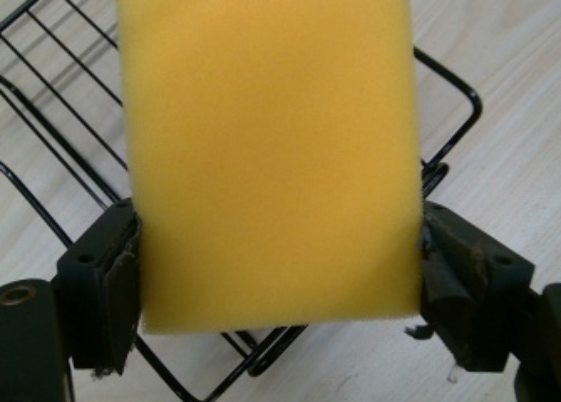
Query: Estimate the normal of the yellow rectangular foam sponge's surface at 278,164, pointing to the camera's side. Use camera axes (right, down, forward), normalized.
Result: (0.08, 0.03, -1.00)
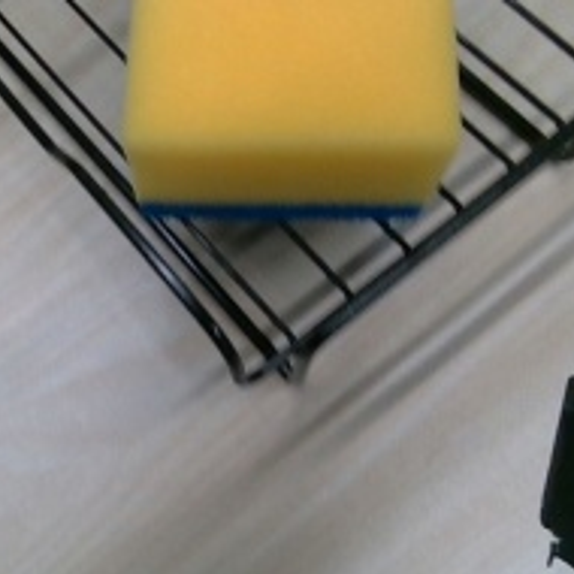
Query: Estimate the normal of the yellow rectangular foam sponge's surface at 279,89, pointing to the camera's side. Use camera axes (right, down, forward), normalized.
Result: (0.09, -0.33, -0.94)
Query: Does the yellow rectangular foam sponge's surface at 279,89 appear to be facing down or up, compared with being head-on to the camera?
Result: Up.
